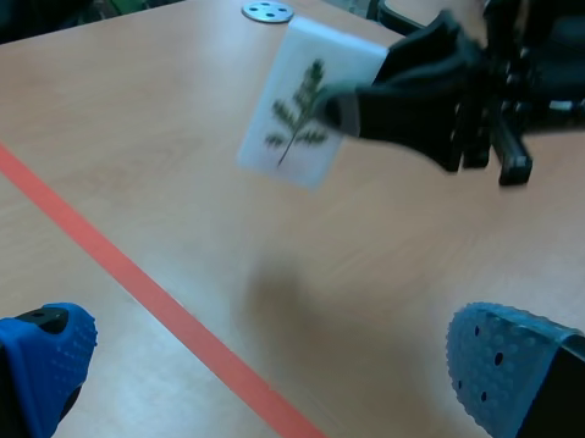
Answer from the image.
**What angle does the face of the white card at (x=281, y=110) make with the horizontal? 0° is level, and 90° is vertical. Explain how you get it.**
Normal (right, down, forward): x=-0.03, y=0.56, z=-0.83
Up: x=0.18, y=-0.73, z=-0.66
Result: 83°

